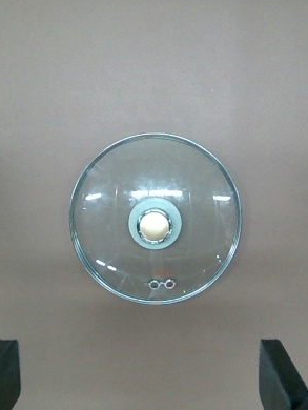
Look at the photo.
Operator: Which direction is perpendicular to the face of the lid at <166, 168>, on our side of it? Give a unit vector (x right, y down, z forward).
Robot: [-0.04, 0.09, -1.00]
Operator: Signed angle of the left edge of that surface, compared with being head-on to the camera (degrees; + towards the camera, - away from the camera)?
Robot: 0
